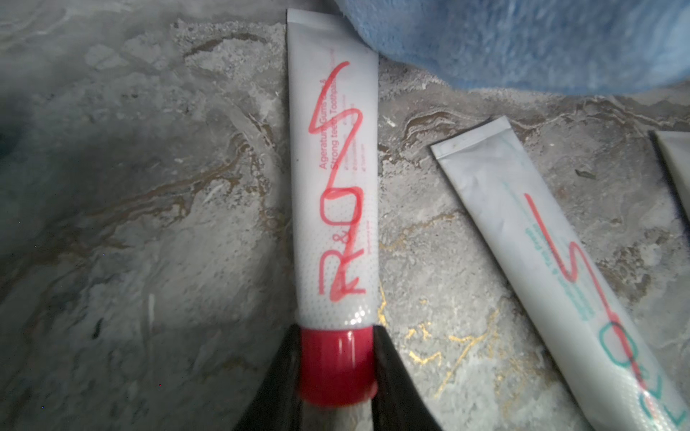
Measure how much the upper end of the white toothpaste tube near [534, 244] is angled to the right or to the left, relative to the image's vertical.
left by 31 deg

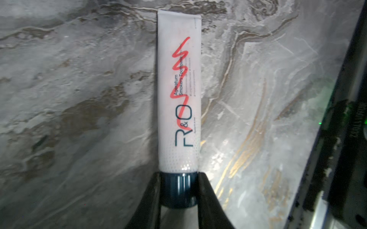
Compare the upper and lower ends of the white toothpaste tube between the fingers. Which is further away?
upper

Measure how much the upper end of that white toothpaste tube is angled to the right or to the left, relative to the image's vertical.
0 deg

